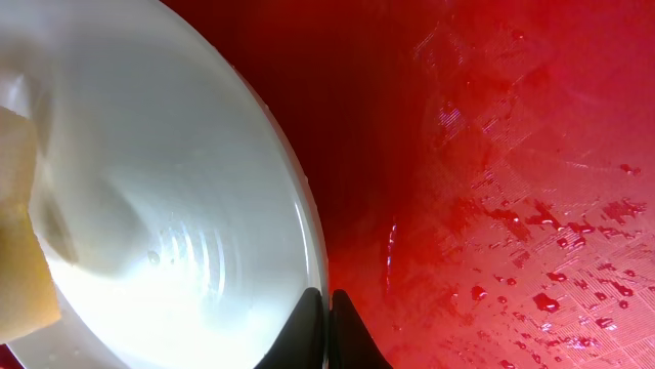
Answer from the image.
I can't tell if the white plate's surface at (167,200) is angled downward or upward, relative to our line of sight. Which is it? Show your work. Normal (right, down, forward): x=-0.33, y=0.25, z=-0.91
Result: down
